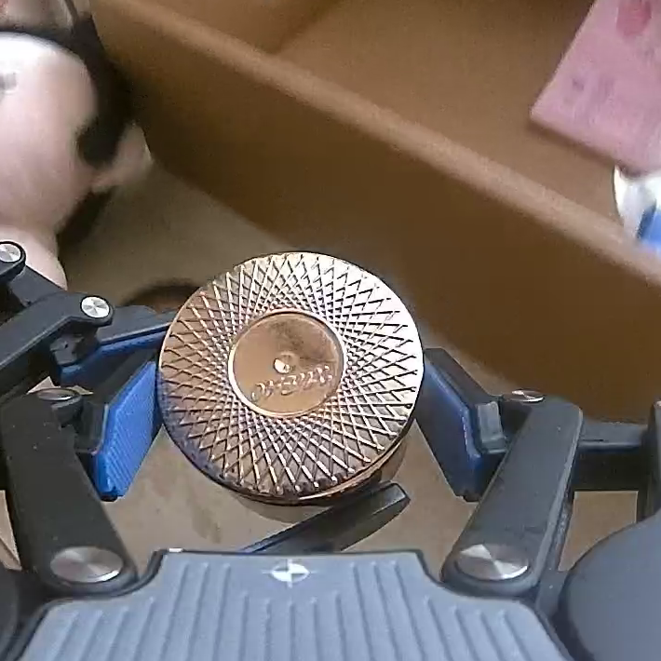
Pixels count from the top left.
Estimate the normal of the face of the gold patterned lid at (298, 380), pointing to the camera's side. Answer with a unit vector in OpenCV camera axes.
(-0.11, -0.43, -0.90)
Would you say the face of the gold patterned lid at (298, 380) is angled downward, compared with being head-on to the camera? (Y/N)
N
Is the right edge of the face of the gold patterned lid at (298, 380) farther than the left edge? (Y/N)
N
